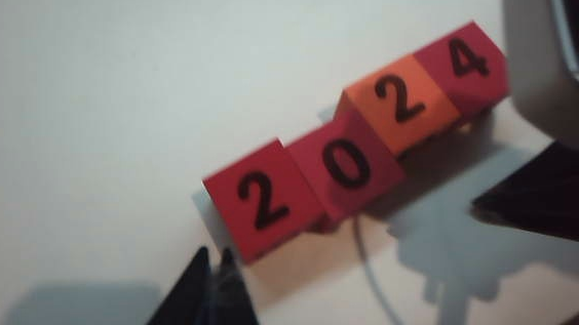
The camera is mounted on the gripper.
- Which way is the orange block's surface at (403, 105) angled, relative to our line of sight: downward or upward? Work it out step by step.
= Normal (right, down, forward): x=0.04, y=-0.29, z=-0.96
Result: Upward
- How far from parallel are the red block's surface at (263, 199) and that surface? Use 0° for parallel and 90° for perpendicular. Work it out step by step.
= Normal (right, down, forward): x=0.05, y=-0.28, z=-0.96
Other normal: x=0.04, y=-0.29, z=-0.96
Result: 1 deg
